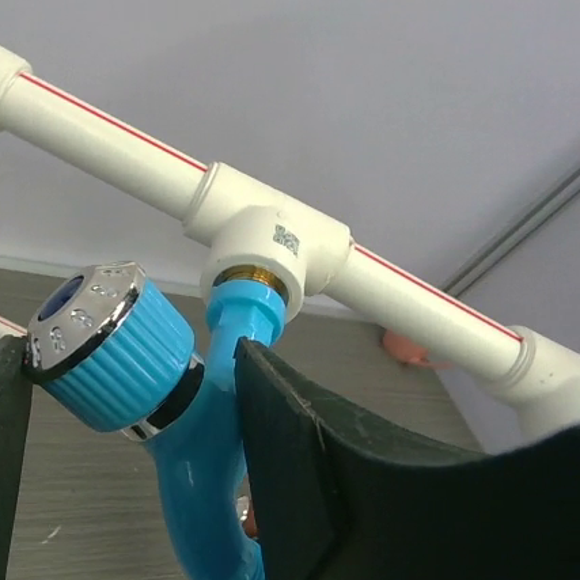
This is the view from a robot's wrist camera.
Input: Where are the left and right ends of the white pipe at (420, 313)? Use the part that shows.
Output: (340, 266) and (513, 366)
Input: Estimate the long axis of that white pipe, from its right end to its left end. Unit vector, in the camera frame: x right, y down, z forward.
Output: [-0.83, -0.49, -0.27]
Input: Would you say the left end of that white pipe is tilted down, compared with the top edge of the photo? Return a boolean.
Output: false
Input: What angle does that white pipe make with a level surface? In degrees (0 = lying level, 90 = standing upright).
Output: 1°
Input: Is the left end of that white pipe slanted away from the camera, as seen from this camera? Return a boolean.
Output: false
